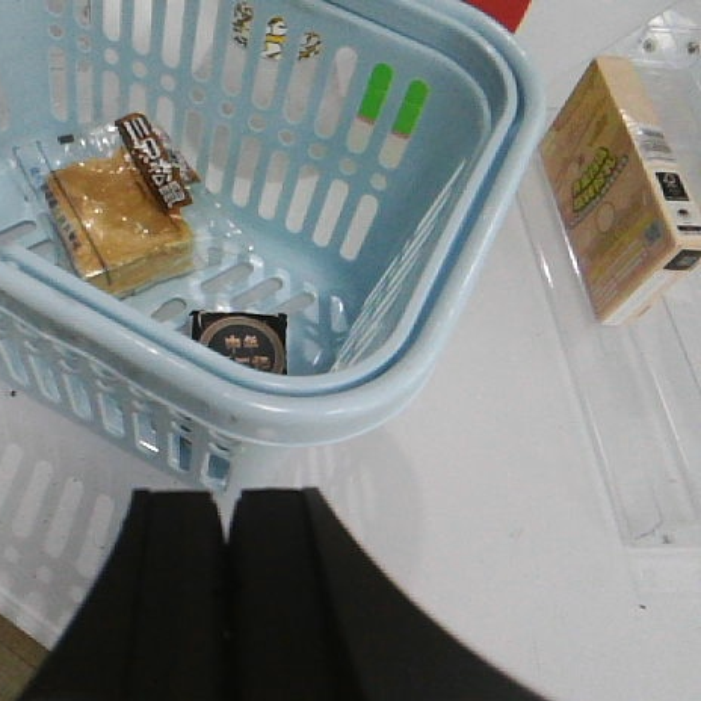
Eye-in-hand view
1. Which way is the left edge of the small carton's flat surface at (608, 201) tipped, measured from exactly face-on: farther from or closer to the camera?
Farther.
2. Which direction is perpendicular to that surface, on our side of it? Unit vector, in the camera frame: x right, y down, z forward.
[-0.96, -0.02, -0.29]
